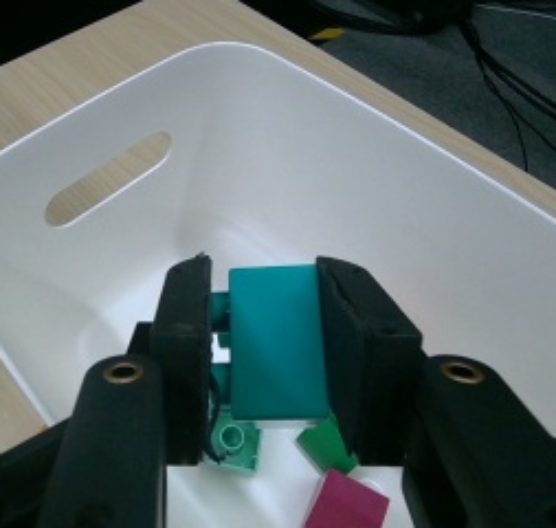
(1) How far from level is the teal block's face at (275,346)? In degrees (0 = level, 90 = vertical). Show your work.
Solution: Normal (right, down, forward): [0.10, -0.34, -0.94]
Up: [0.09, -0.54, -0.84]
Result: 13°.
